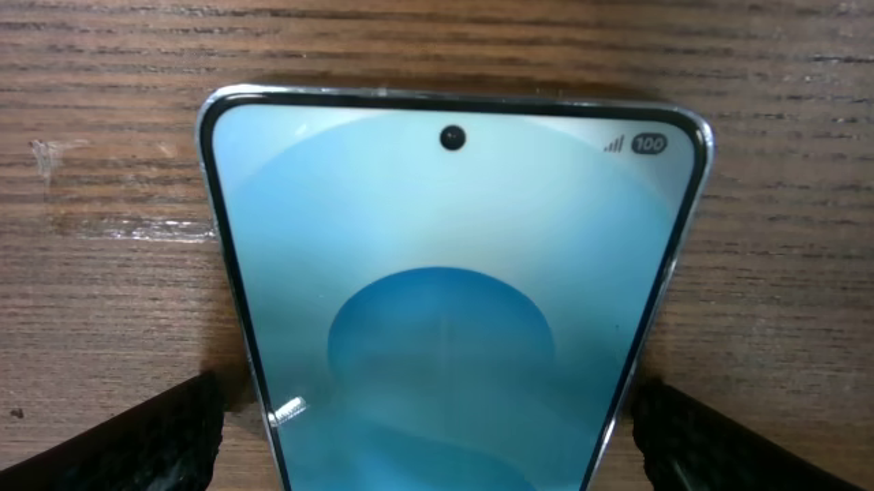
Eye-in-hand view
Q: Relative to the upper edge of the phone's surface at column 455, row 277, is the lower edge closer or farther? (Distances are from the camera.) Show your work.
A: Normal (right, down, forward): [0.01, 0.46, -0.89]
Result: Farther
